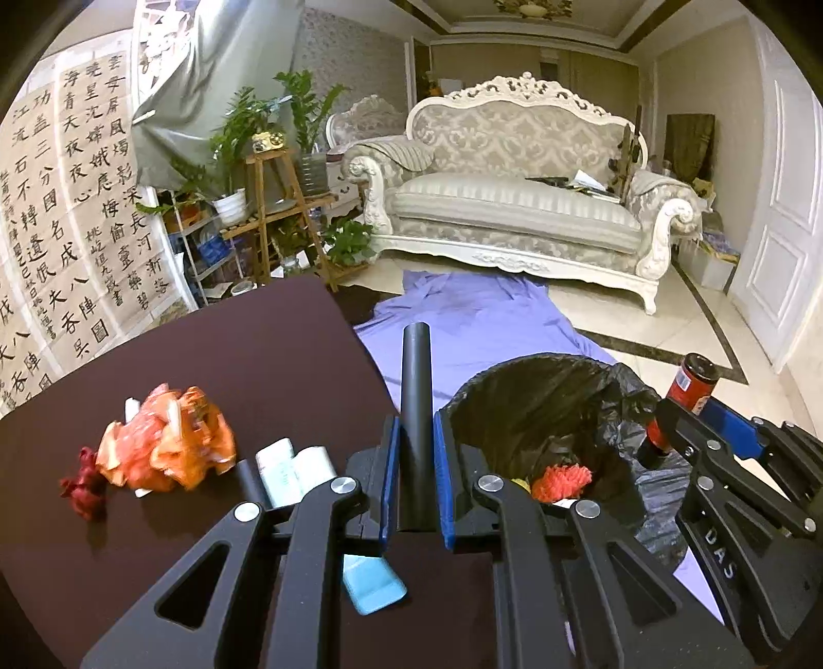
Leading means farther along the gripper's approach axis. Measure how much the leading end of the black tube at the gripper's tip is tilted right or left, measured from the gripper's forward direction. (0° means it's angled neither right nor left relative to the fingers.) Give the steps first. Ends: upper (417,322); lower (417,530)
Axis, lower to upper (right, down, forward): x=0.01, y=-0.72, z=0.69
Fingers: x=0.00, y=-0.23, z=0.97
Result: 0°.
